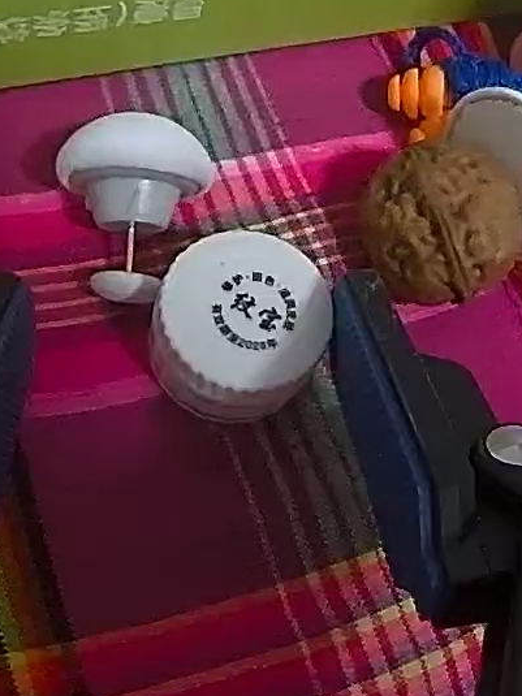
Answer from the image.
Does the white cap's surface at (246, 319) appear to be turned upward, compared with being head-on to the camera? yep
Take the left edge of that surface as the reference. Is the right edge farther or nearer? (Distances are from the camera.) farther
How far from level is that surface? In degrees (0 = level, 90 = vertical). 8°
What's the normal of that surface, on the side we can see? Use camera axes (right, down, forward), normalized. (0.25, -0.22, -0.94)
